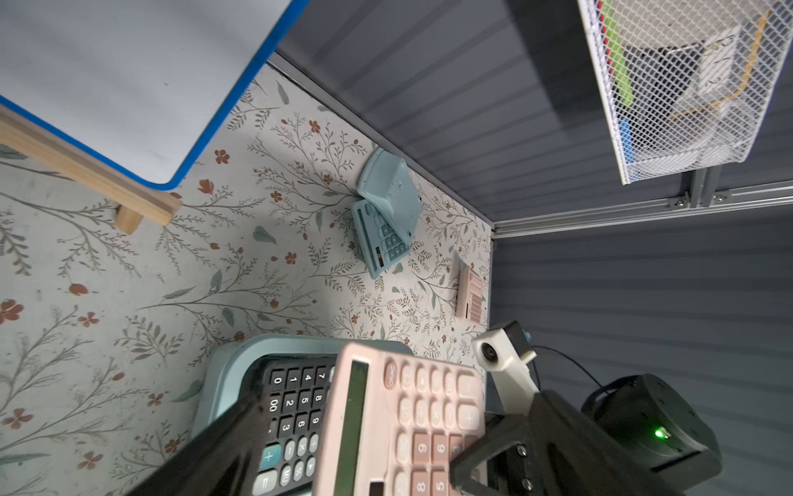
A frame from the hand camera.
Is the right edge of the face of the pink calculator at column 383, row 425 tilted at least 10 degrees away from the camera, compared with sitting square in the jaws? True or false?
true

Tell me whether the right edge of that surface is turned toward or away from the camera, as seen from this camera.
away from the camera

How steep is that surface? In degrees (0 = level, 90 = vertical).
18 degrees

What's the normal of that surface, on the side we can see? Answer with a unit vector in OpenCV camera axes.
(0.52, -0.30, -0.80)

